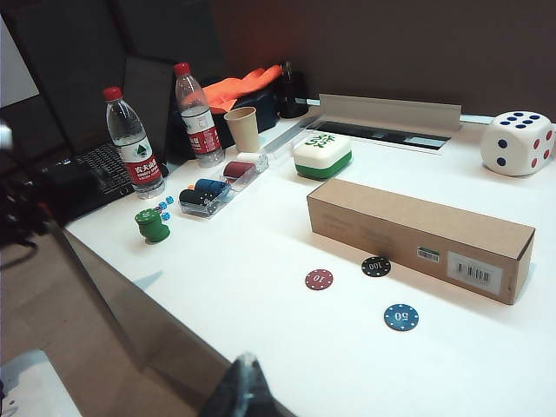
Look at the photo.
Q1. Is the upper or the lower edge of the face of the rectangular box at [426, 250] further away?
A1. lower

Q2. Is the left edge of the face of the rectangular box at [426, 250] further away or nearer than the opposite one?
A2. further away

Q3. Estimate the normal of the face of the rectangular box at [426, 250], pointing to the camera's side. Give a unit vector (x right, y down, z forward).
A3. [-0.68, 0.47, -0.56]

